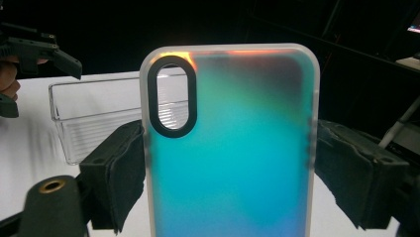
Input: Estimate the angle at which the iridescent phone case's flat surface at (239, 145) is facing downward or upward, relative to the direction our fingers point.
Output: 9° up
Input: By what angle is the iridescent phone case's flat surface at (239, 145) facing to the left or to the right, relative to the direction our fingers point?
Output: 2° left
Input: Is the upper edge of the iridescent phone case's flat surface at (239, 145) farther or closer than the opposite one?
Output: Closer
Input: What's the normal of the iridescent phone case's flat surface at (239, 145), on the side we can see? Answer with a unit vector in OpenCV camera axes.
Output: [-0.02, 0.15, -0.99]
